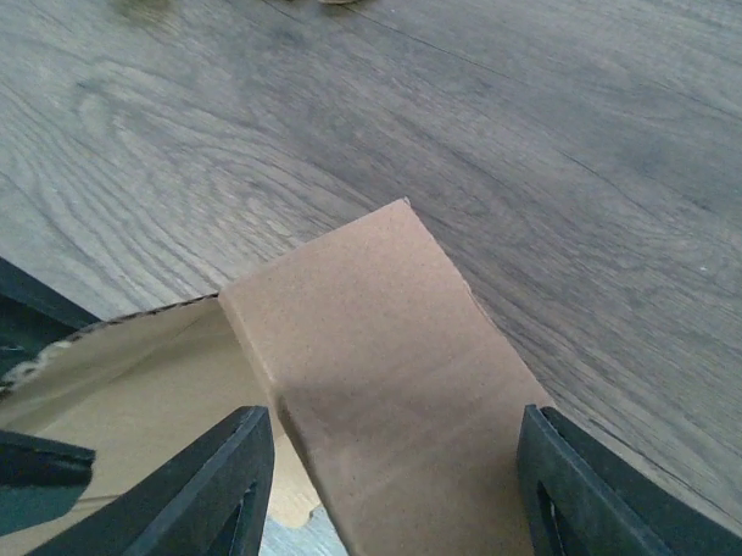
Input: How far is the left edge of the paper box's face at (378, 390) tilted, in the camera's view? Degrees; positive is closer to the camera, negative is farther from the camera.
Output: 0
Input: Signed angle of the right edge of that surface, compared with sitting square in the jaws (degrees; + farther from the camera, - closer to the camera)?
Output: 2
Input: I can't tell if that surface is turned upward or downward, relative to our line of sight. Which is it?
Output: upward
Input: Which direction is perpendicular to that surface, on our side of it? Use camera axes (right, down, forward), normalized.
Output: [-0.01, -0.40, -0.91]
